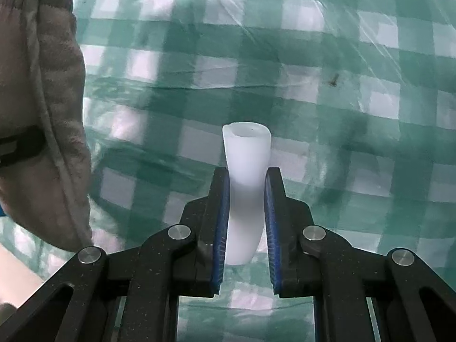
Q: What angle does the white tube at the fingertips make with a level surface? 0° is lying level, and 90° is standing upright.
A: 26°
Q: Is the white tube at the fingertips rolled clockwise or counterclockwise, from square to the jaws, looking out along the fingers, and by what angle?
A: Clockwise by 2°
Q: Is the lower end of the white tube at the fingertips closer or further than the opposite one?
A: Further
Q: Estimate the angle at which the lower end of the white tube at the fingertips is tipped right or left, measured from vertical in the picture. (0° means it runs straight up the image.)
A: Left by 3°
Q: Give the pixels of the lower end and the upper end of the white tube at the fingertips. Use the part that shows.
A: 243,265 and 249,122
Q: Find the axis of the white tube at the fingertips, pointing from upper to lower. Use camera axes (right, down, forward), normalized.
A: (-0.01, 0.86, 0.51)
